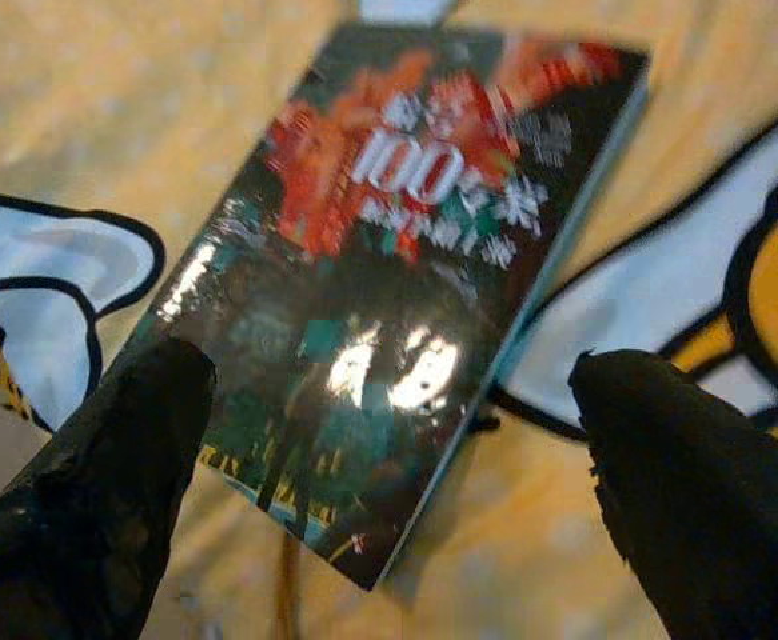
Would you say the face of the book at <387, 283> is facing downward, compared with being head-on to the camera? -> No.
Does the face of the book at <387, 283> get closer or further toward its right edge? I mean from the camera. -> Closer.
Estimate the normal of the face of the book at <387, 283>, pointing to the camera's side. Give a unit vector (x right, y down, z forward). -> x=-0.32, y=-0.32, z=-0.89
